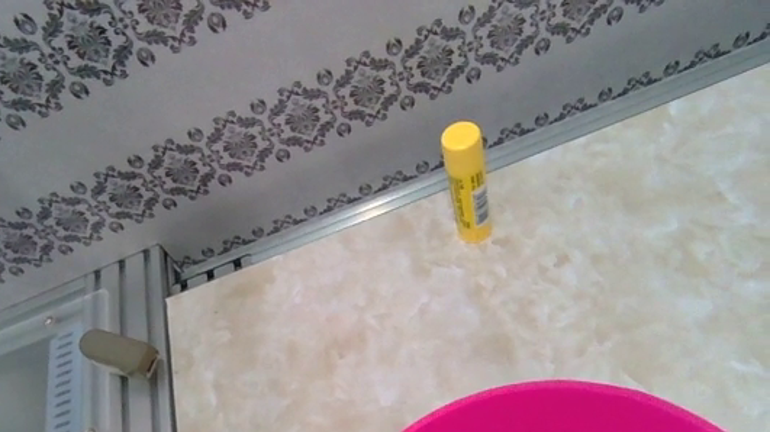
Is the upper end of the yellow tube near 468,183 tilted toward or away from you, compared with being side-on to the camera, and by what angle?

46° toward me

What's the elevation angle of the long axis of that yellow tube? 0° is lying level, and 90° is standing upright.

88°

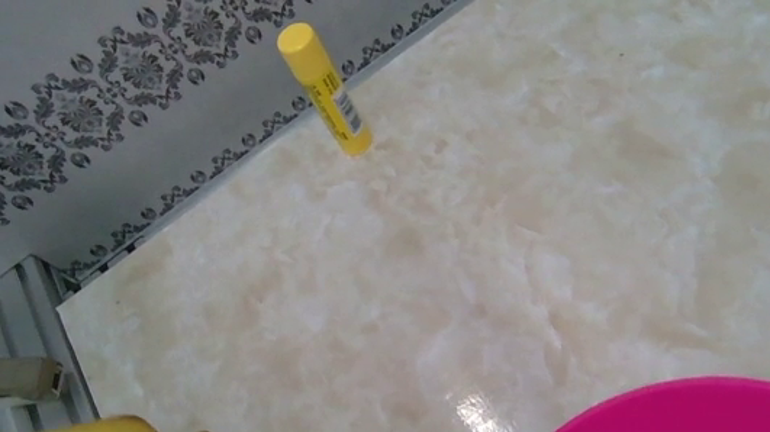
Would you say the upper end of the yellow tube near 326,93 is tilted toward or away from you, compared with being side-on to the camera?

Toward me

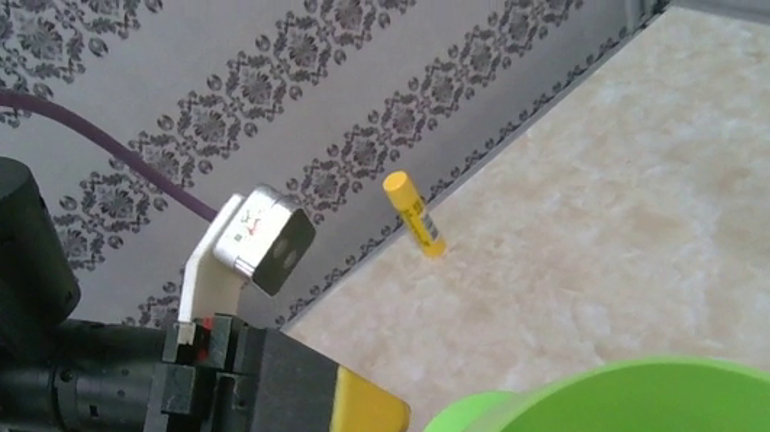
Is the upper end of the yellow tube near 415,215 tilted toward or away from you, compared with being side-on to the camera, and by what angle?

38° toward me

